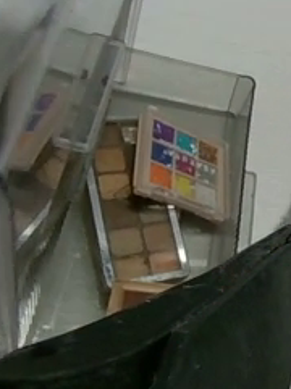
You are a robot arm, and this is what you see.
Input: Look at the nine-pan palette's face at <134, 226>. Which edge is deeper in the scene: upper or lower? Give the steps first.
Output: Normal (right, down, forward): [0.19, -0.44, -0.88]
Result: upper
